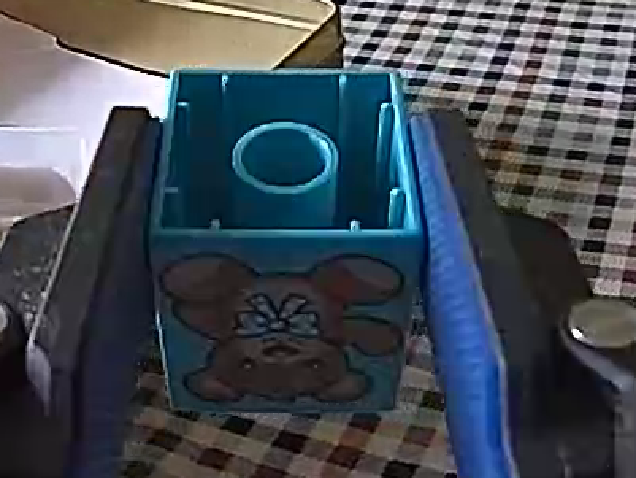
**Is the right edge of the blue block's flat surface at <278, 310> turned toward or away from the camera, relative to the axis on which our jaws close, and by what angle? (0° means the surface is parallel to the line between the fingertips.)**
2 degrees toward the camera

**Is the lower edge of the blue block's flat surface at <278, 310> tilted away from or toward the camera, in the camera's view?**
away from the camera

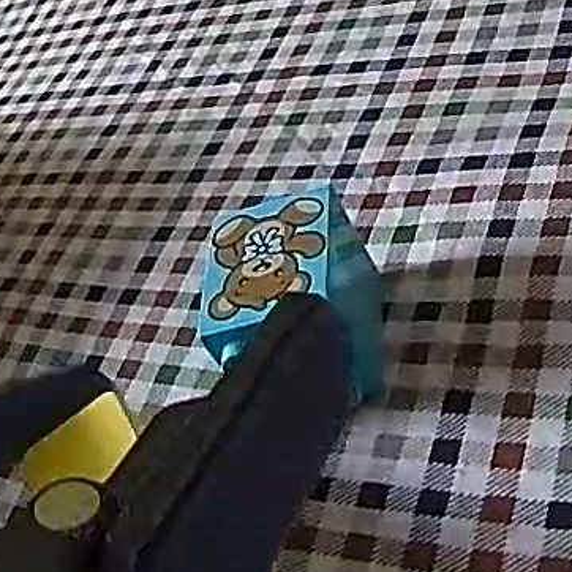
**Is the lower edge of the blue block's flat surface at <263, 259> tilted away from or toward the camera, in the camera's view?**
toward the camera

